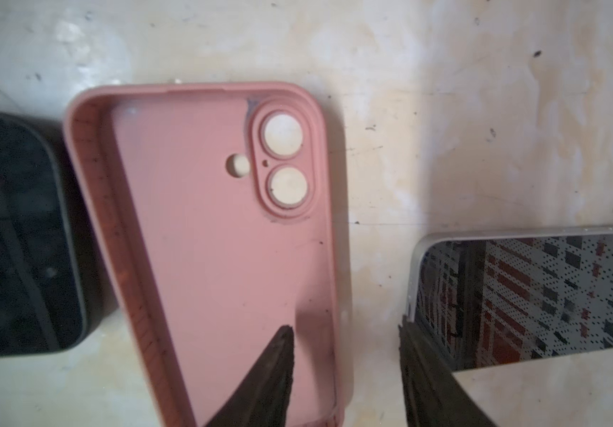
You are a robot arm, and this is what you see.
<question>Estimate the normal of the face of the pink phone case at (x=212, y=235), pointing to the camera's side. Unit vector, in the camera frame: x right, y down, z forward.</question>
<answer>[0.05, 0.27, -0.96]</answer>
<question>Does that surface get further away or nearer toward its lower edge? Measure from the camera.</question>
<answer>Further away.</answer>
